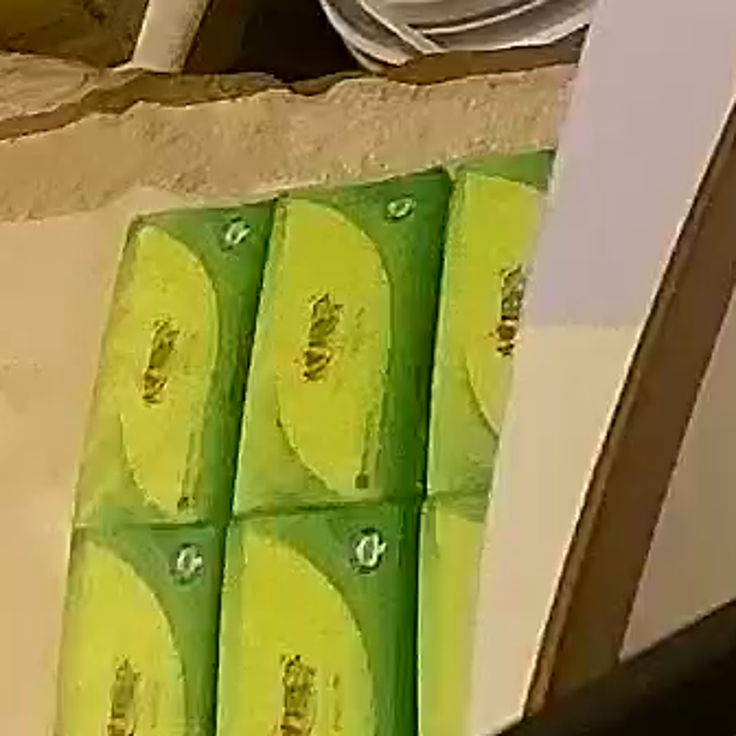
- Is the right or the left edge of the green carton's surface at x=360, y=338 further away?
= the left edge
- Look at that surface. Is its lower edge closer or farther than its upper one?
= closer
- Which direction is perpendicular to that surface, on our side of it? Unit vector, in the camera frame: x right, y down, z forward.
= (-0.47, -0.50, -0.73)
